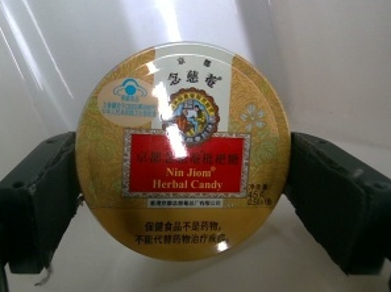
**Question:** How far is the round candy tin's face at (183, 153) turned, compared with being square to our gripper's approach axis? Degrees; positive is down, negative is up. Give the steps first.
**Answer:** Normal (right, down, forward): x=0.22, y=0.24, z=-0.94
Fingers: x=-0.12, y=-0.35, z=0.93
Result: -6

